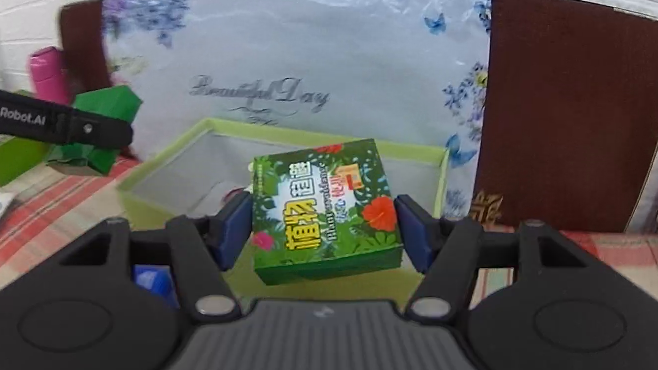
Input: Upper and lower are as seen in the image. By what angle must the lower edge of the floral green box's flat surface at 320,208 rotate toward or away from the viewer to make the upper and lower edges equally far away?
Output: turn it 31 degrees away from the viewer
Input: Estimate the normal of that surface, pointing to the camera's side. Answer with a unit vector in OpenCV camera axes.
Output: [-0.10, -0.57, -0.81]
